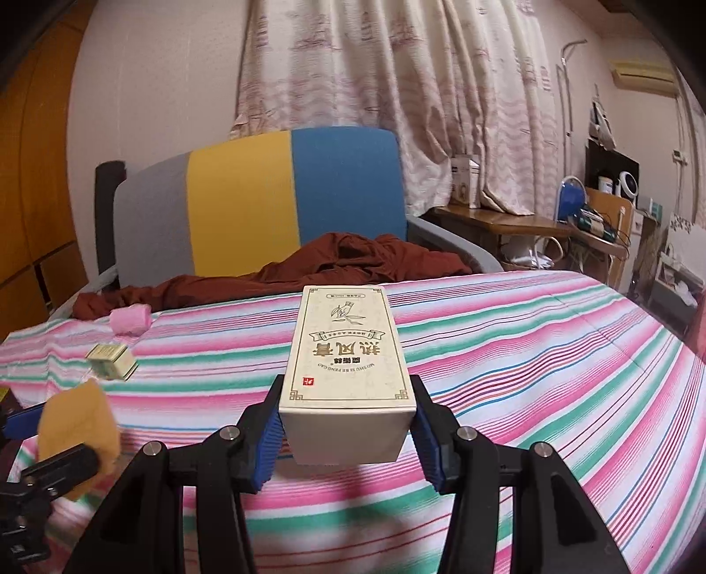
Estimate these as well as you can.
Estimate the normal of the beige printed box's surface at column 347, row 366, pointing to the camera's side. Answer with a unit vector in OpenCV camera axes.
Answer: x=0.02, y=-0.86, z=-0.51
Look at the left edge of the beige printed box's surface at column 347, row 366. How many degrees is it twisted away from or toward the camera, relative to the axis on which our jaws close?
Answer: 0 degrees
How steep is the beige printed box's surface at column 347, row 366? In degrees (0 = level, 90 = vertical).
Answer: 7 degrees
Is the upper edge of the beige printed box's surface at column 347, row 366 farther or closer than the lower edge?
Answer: farther
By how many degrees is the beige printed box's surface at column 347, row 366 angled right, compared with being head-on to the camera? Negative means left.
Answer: 1
